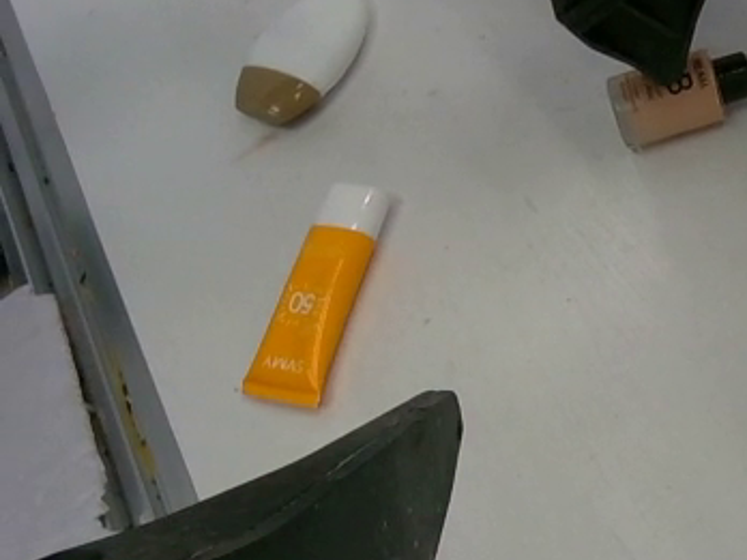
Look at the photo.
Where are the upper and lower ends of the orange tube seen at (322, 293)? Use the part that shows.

(368, 186) and (275, 403)

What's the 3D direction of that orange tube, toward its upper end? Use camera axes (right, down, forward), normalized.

[0.35, -0.90, 0.27]

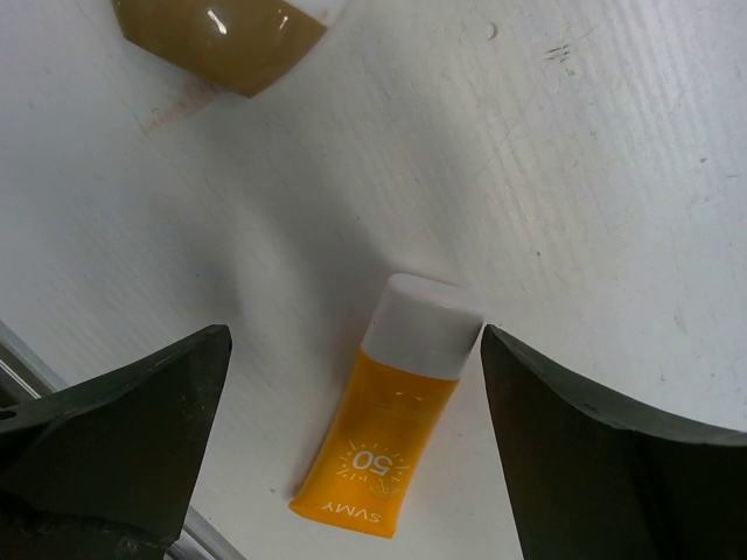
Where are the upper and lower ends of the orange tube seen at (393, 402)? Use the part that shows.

(447, 284) and (332, 534)

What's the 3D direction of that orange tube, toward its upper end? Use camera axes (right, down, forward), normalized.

[0.33, -0.86, -0.38]

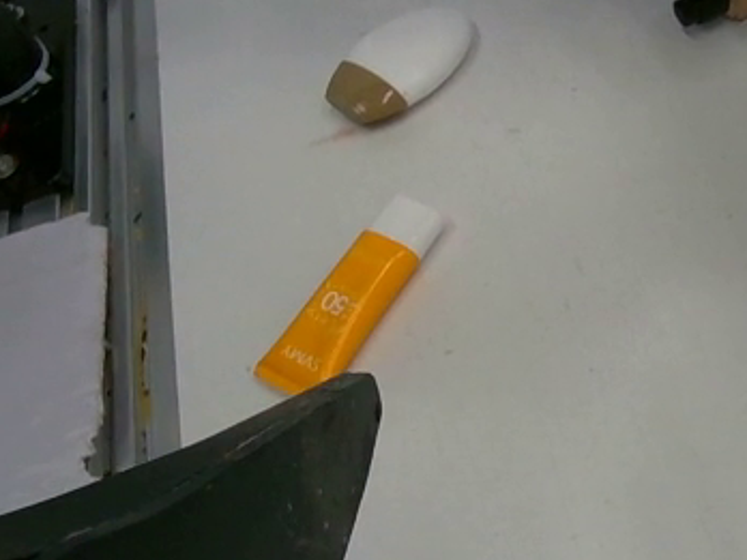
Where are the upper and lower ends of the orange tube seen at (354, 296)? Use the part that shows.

(425, 204) and (280, 393)

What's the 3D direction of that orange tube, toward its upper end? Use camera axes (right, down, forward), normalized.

[0.58, -0.79, 0.22]

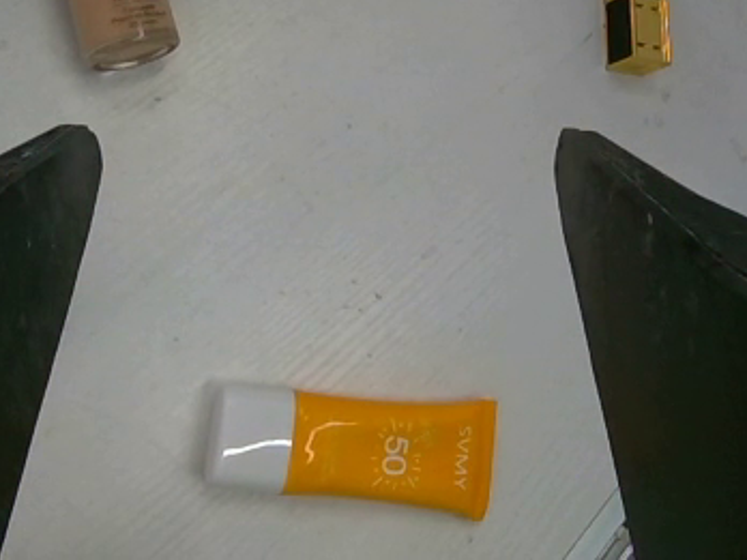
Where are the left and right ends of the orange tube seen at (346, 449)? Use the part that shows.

(198, 433) and (496, 463)

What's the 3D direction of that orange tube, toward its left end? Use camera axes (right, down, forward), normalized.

[-0.91, -0.15, -0.39]

